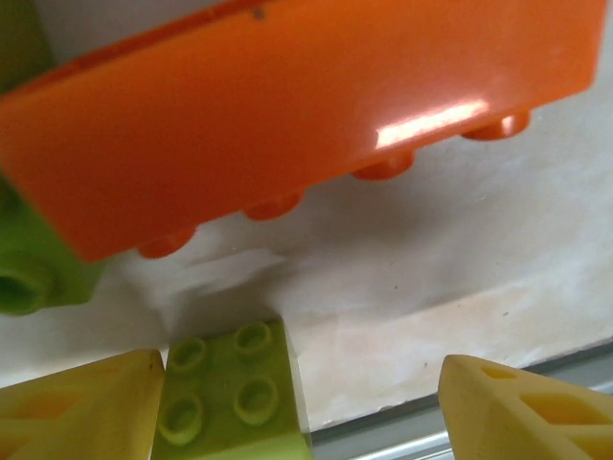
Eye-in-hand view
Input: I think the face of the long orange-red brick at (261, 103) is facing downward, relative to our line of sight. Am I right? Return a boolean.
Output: True
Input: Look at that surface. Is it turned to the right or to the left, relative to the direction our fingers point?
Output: To the right.
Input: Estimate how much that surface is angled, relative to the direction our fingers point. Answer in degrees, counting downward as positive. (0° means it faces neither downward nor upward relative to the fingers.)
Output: 8
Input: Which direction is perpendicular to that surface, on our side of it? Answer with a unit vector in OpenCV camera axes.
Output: (0.16, 0.55, -0.82)
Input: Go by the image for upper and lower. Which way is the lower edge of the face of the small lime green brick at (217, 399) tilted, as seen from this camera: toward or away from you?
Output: Toward me.
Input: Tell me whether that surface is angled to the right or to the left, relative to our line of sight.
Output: To the left.
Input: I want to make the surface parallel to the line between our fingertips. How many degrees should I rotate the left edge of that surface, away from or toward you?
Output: Turn it toward me by 9 degrees.
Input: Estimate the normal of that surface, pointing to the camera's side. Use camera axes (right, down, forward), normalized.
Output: (-0.15, -0.79, -0.59)
